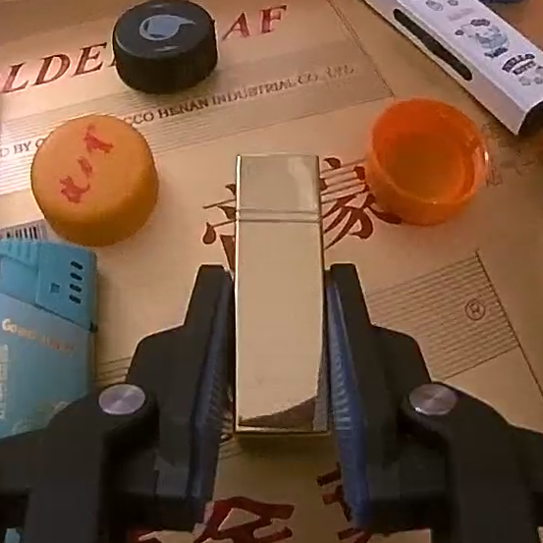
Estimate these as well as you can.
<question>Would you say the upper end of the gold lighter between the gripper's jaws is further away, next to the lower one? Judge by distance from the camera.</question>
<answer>yes</answer>
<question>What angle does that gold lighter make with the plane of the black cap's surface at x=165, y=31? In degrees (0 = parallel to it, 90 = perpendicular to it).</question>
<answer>2°</answer>
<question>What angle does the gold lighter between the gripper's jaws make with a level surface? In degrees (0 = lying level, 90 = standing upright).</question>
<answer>1°</answer>
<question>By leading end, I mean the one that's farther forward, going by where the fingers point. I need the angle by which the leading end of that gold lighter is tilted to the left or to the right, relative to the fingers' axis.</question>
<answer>to the left by 1°</answer>
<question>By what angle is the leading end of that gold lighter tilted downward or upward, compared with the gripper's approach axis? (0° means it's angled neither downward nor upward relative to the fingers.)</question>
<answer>upward by 37°</answer>
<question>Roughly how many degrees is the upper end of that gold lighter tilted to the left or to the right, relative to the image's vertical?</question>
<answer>to the left by 1°</answer>
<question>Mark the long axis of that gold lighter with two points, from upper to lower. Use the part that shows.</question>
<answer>x=278, y=153 and x=282, y=437</answer>
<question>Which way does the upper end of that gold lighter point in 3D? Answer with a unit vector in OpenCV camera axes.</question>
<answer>[-0.01, -0.91, 0.41]</answer>
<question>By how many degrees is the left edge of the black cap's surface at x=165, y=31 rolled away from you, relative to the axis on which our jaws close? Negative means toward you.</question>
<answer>-2</answer>
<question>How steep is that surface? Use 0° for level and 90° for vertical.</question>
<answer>1°</answer>
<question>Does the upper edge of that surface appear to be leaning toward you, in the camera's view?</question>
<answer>no</answer>
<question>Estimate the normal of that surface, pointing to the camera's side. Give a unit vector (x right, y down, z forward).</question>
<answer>[0.04, -0.44, -0.90]</answer>
